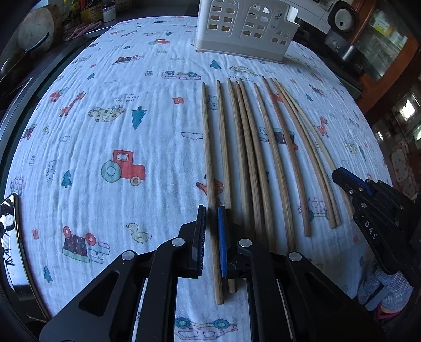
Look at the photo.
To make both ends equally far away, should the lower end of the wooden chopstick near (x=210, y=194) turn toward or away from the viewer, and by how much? turn it 26° away from the viewer
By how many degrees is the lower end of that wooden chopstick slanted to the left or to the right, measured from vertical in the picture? 4° right
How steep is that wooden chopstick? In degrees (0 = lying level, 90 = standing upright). 0°
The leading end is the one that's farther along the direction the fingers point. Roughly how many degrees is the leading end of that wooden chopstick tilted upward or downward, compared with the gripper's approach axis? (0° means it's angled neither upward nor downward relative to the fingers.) 51° up
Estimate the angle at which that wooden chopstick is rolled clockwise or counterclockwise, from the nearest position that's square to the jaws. 6° CCW
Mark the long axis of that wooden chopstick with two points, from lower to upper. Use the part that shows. (x=219, y=304) and (x=203, y=82)
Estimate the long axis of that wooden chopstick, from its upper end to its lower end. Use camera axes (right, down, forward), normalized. (0.07, 0.92, -0.40)
